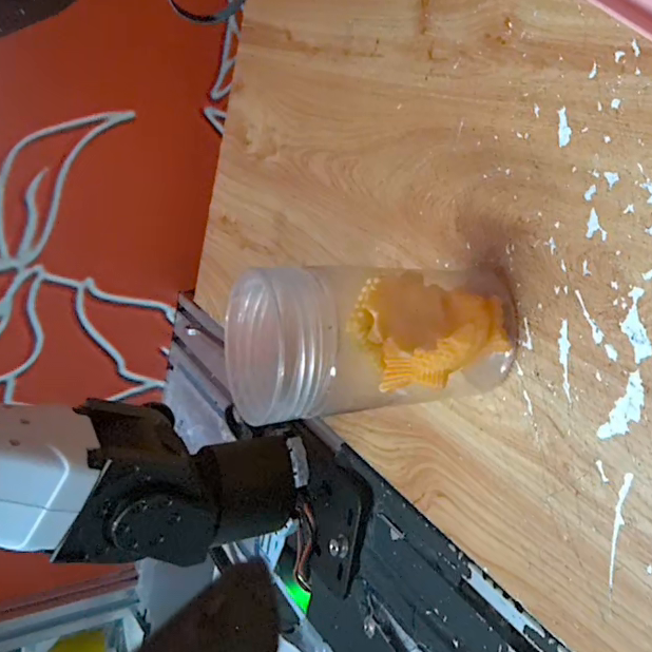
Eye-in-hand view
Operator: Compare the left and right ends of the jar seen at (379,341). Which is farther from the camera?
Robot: right
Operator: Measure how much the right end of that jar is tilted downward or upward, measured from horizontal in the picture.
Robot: 4° up
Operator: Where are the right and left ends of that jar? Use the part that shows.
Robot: (515,332) and (224,351)
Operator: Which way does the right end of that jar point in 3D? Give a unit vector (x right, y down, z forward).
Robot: x=0.88, y=-0.01, z=0.47
